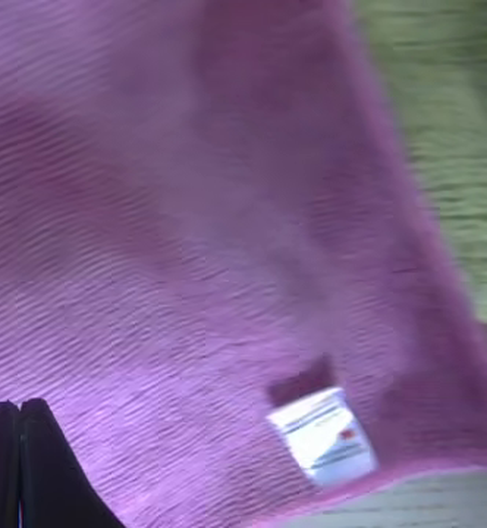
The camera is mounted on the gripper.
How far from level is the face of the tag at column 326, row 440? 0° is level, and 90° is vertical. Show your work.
Normal (right, down, forward): [0.59, 0.21, -0.78]
Up: [0.61, 0.22, -0.77]
Result: 1°
